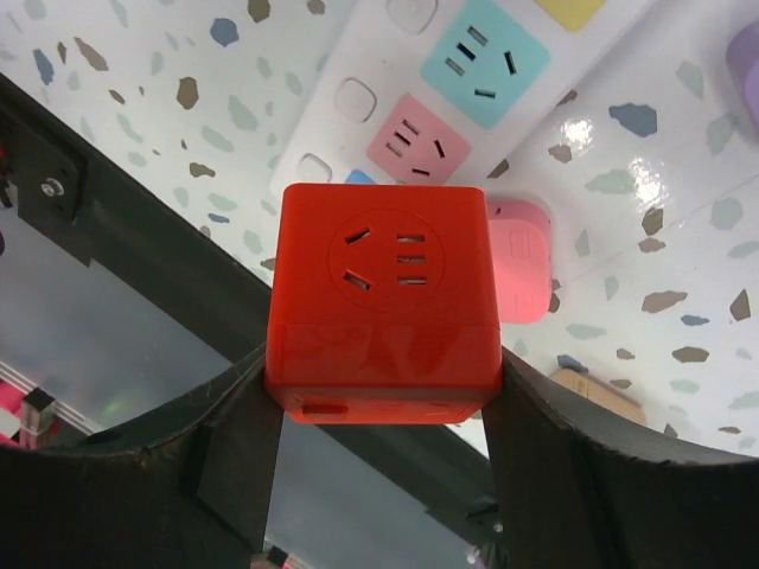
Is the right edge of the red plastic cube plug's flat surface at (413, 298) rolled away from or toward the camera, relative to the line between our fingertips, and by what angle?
3 degrees away
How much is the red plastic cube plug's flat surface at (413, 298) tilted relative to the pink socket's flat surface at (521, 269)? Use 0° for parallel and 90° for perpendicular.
69 degrees
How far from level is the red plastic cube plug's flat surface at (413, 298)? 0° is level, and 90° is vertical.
69 degrees
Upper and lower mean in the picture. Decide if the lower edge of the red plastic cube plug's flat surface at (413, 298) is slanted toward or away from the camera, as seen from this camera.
toward
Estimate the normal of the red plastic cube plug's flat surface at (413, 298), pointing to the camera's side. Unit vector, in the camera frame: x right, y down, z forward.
[0.03, -0.44, -0.90]
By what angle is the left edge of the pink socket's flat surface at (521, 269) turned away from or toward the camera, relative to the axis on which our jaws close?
20 degrees away
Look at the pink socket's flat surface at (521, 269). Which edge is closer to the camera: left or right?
right
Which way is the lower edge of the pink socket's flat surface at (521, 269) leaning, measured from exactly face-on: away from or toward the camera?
away
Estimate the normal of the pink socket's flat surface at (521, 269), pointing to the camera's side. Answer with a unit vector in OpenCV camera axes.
[-0.35, 0.61, -0.71]
